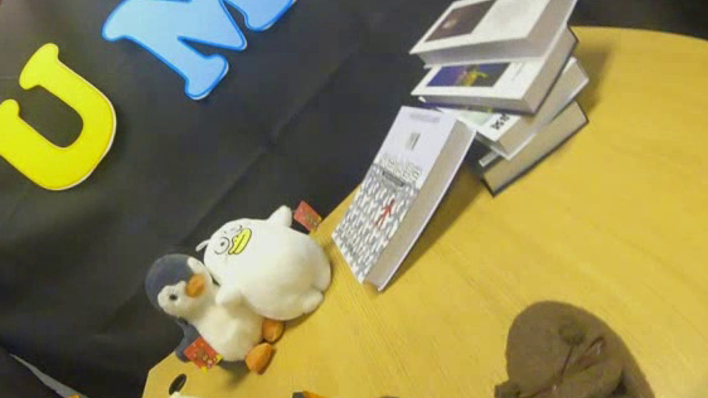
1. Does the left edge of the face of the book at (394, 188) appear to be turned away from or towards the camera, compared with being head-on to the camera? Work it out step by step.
Normal (right, down, forward): (-0.84, -0.41, -0.35)
Result: away
